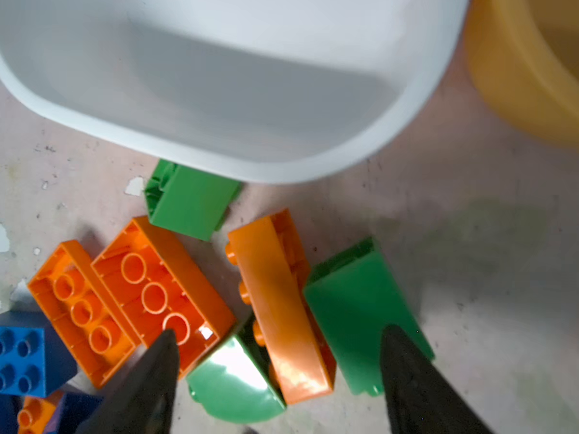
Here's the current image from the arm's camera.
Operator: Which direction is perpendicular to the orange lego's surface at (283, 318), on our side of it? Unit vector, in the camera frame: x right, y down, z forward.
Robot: x=-0.19, y=0.13, z=-0.97
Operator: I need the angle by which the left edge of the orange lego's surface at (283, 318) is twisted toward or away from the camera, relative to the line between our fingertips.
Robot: away from the camera by 14 deg
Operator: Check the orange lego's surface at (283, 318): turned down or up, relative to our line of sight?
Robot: down
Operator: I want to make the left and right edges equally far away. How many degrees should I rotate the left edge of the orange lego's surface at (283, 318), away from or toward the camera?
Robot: turn it toward the camera by 13 deg
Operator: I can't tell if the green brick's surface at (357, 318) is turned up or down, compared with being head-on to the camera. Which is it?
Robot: down
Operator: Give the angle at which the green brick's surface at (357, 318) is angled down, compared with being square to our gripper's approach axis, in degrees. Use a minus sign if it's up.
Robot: -30
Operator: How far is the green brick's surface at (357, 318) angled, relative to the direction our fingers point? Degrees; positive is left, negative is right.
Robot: 15
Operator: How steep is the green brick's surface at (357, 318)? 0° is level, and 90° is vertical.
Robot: 3 deg
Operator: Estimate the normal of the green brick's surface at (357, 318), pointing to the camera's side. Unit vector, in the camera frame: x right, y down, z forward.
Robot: x=-0.18, y=0.11, z=-0.98
